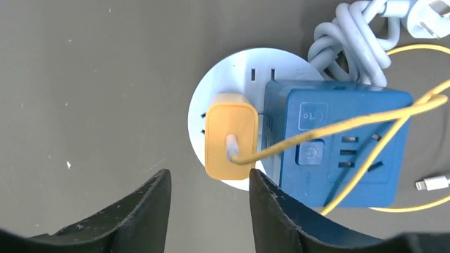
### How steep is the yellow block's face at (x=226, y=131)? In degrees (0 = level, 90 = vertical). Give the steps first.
Normal (right, down, forward): [0.06, 0.09, -0.99]
Up: [-0.01, 0.23, -0.97]
Result: 9°

